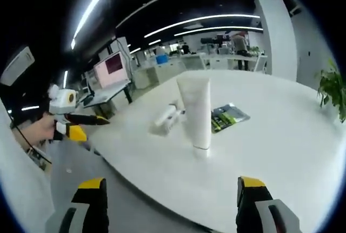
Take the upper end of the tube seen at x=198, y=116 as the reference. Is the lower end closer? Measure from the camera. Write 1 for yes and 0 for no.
0
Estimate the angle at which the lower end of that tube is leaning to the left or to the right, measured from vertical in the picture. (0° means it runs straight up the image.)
6 degrees right
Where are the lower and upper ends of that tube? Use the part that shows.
x=201, y=157 and x=193, y=75
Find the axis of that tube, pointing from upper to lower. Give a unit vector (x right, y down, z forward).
x=0.21, y=0.86, z=0.47
